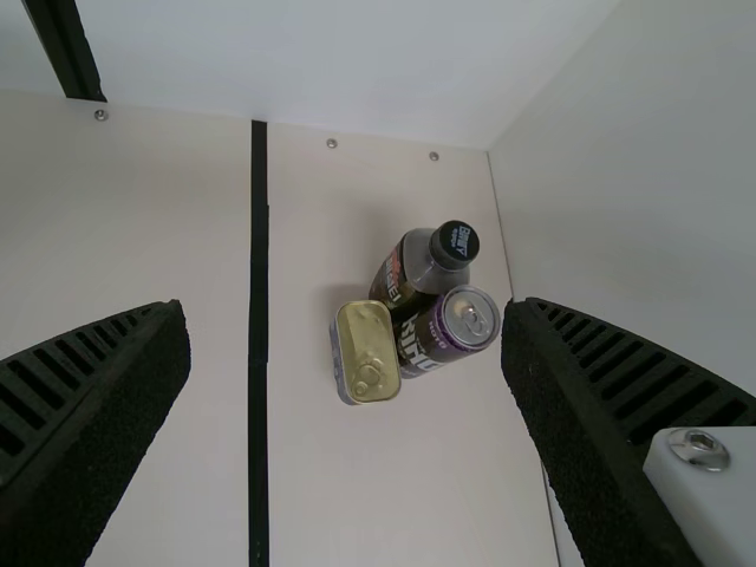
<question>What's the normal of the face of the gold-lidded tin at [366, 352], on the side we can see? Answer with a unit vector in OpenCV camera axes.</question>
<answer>(0.23, -0.31, -0.92)</answer>
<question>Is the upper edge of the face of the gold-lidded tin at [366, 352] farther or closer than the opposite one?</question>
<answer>Farther.</answer>
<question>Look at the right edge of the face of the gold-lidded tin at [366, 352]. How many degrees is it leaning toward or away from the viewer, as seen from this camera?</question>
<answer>12 degrees away from the viewer.</answer>
